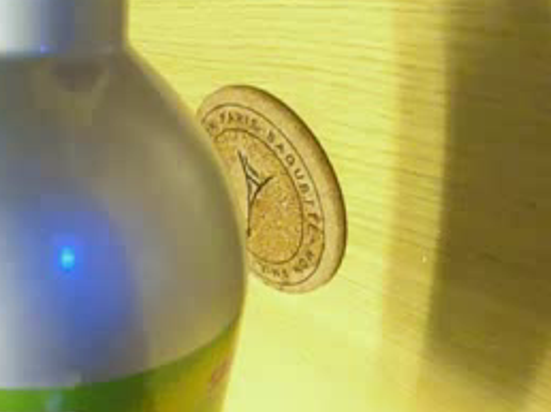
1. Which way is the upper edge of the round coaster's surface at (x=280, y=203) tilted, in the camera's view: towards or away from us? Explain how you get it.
Normal (right, down, forward): [-0.72, 0.34, -0.61]
Result: towards
